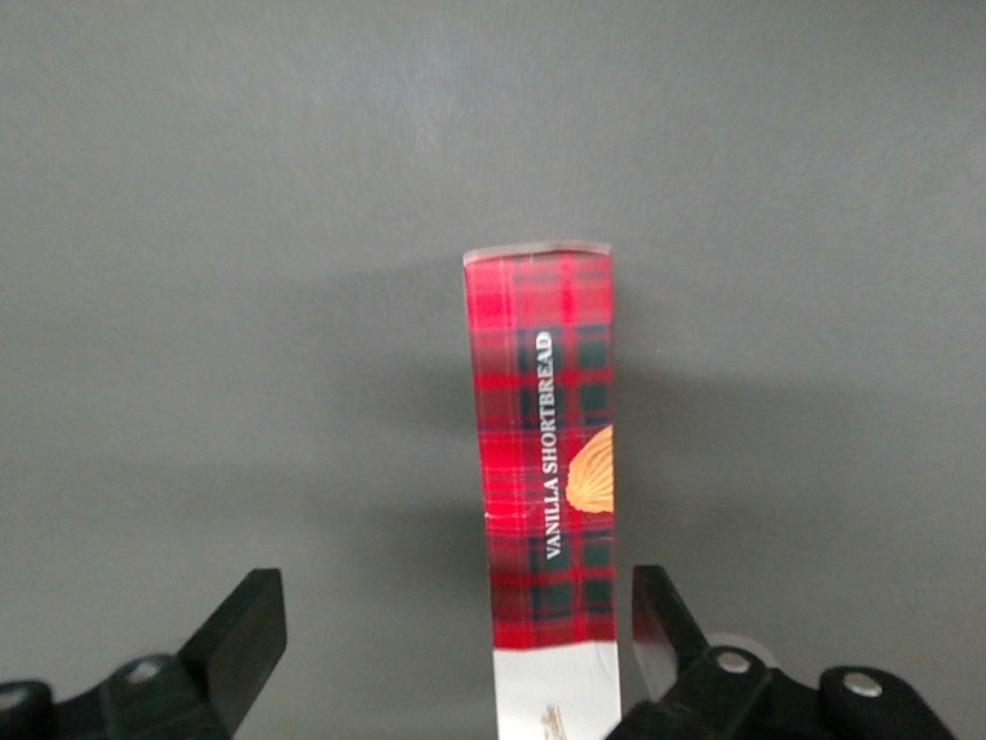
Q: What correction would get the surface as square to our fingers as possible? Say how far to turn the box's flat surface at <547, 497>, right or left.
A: Turn it left by 1 degree.
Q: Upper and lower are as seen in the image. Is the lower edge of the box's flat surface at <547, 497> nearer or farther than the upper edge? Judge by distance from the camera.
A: Farther.
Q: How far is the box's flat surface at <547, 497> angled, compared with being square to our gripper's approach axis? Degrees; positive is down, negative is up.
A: 2
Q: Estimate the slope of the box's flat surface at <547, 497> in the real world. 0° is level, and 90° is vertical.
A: 2 degrees.
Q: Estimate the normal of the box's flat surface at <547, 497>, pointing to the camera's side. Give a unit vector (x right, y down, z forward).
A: (0.01, 0.19, -0.98)
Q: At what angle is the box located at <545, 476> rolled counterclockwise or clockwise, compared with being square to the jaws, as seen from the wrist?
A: Counterclockwise by 2 degrees.
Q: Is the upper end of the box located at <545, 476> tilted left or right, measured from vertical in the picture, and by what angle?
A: Left by 2 degrees.
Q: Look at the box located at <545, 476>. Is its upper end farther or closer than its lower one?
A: Closer.
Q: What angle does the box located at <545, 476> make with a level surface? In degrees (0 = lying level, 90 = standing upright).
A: 0 degrees.
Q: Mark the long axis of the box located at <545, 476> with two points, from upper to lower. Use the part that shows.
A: <537, 243> and <553, 739>
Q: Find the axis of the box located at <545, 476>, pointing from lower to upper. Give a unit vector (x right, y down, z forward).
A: (-0.05, -0.98, -0.19)
